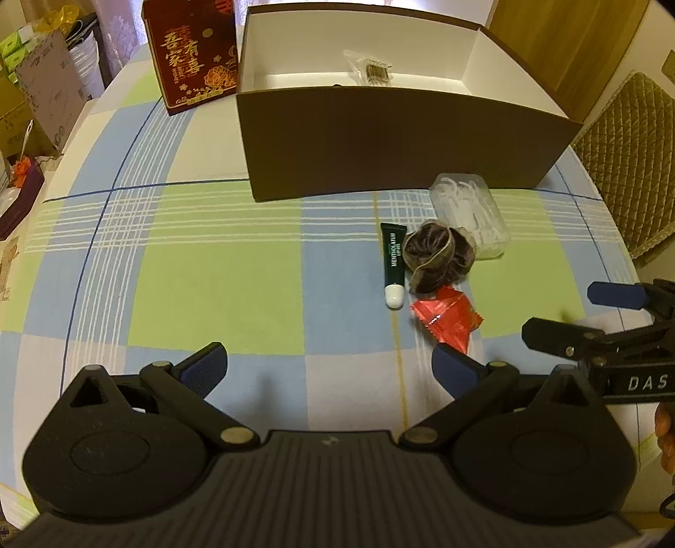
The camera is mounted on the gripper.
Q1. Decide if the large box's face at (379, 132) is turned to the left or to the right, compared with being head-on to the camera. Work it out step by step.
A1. Normal (right, down, forward): (0.17, 0.90, -0.41)
Result: To the right

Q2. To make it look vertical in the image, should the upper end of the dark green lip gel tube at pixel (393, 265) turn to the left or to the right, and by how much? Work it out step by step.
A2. Ends: upper (391, 222); lower (395, 309)
Result: Turn it to the right by 3°

